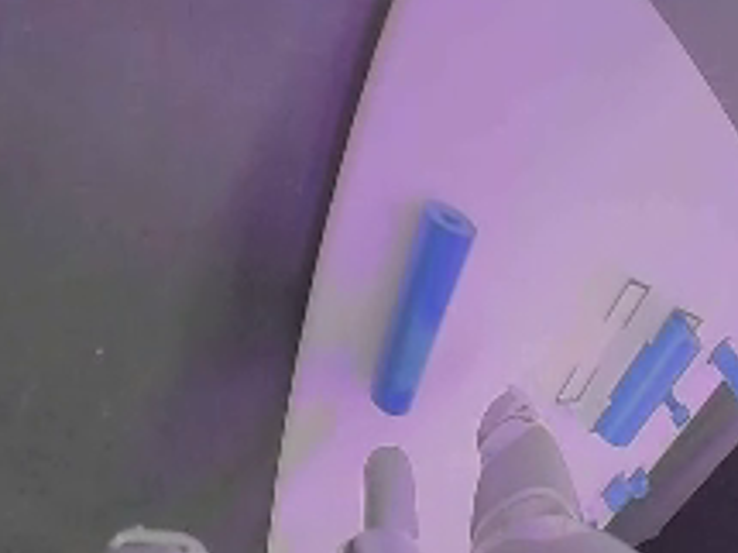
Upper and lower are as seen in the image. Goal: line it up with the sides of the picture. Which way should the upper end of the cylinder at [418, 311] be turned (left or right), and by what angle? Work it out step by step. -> Ends: upper [451, 209]; lower [387, 413]
Result: Turn it left by 17°
